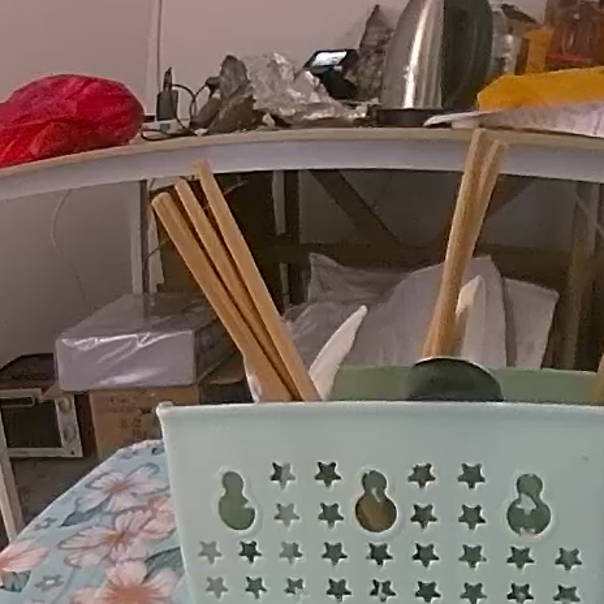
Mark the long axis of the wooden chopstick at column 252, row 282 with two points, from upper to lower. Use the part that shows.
column 199, row 161 and column 310, row 403
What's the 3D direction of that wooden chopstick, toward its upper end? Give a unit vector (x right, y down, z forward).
(-0.43, -0.88, -0.19)
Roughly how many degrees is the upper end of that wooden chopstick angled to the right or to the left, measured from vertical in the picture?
Left by 25 deg.
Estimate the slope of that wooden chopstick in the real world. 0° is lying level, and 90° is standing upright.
66 deg.
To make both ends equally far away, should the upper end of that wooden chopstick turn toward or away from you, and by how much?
Turn it away from me by 8 deg.
